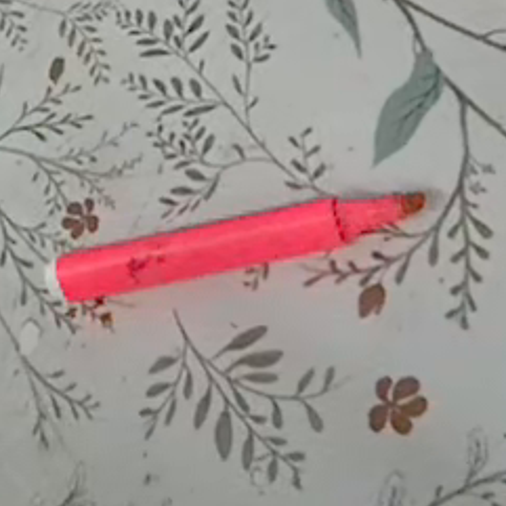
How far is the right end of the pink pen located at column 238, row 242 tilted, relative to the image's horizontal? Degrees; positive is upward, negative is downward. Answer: 12
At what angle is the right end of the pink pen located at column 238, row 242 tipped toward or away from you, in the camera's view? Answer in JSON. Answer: {"direction": "toward", "degrees": 14}
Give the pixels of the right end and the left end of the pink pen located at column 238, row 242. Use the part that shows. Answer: column 426, row 203 and column 56, row 281
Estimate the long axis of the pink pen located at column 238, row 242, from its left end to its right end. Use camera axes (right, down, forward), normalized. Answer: [0.95, -0.20, -0.24]
